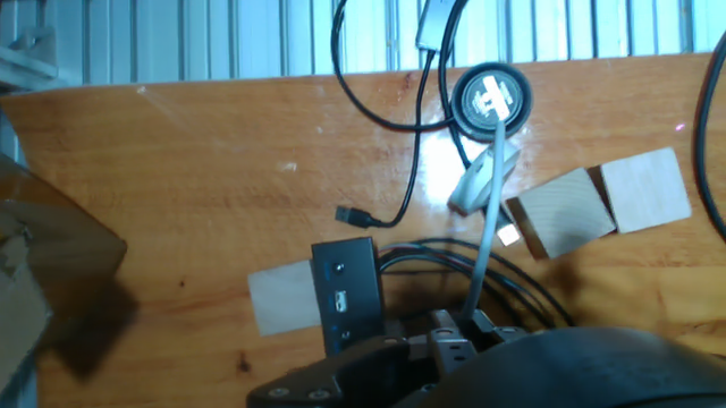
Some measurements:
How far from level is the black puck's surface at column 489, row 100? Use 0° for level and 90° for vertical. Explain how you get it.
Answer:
Normal (right, down, forward): [-0.13, -0.07, -0.99]
Up: [-0.13, -0.04, -0.99]
Result: 2°
